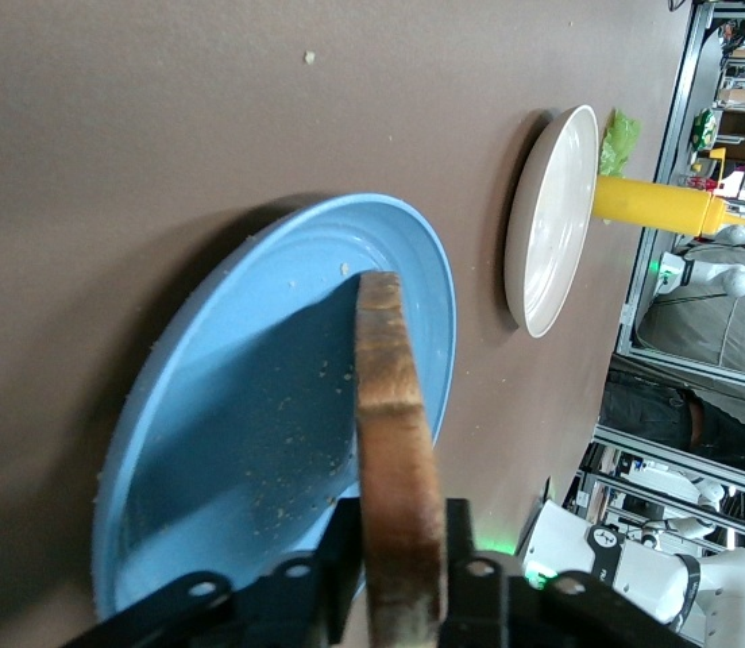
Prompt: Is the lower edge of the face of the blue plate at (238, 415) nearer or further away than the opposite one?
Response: Further away

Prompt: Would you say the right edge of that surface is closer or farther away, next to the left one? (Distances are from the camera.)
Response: Farther away

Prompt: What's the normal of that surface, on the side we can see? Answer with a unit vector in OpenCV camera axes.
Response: [0.83, 0.24, -0.50]

